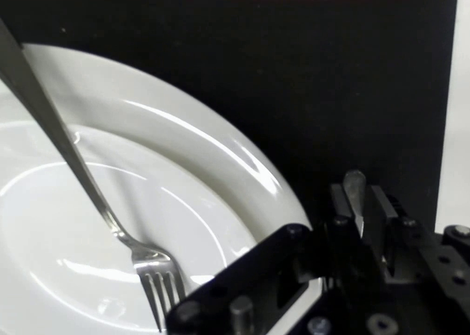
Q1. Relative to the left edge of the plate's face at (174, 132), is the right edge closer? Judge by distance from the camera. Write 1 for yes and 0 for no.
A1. 1

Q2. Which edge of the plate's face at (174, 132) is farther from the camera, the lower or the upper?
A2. the lower edge

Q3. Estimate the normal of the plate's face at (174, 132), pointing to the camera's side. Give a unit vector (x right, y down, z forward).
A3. x=-0.27, y=0.52, z=-0.81

